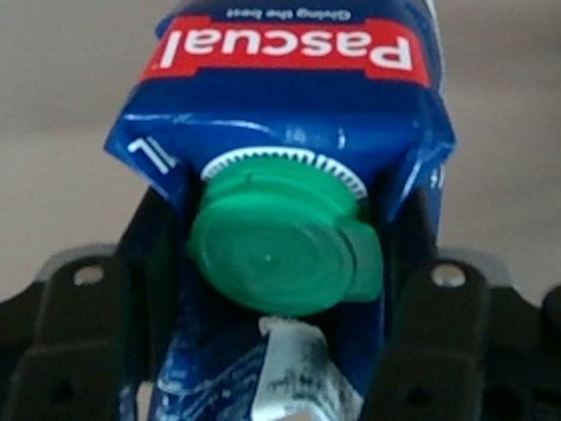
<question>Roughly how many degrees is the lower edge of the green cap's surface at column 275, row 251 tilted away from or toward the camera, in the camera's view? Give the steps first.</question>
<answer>Normal (right, down, forward): [-0.20, 0.64, -0.74]
Result: away from the camera by 43 deg</answer>
